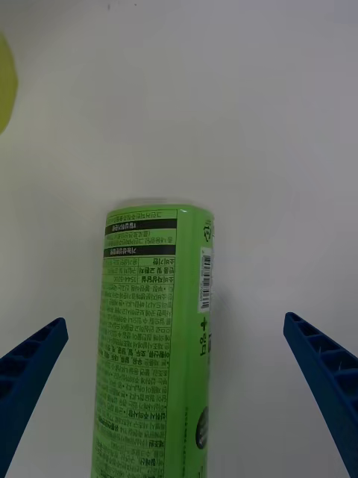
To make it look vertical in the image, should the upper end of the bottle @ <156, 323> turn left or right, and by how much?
turn it left by 3 degrees
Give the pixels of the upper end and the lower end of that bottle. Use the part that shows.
<163, 202> and <147, 477>
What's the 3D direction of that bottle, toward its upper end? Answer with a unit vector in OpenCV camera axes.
x=0.05, y=-0.99, z=0.11
